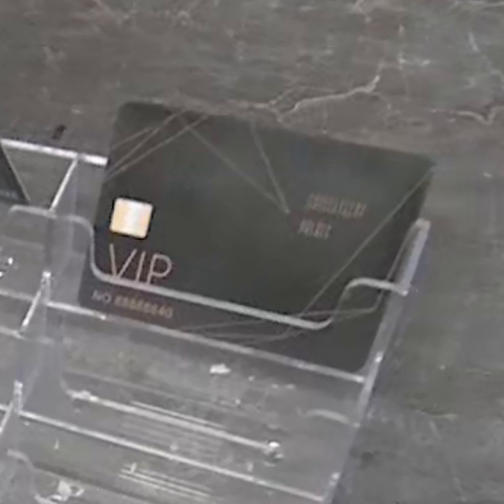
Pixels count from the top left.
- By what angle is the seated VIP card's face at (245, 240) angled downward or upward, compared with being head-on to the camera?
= 4° down
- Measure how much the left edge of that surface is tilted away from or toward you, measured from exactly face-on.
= 8° away
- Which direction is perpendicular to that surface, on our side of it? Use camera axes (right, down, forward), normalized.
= [-0.13, 0.08, -0.99]
